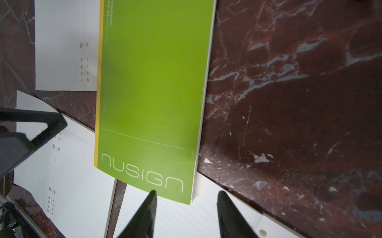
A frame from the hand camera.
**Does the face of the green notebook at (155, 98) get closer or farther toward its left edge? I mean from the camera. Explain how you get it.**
Normal (right, down, forward): x=-0.29, y=0.05, z=-0.96
Result: farther

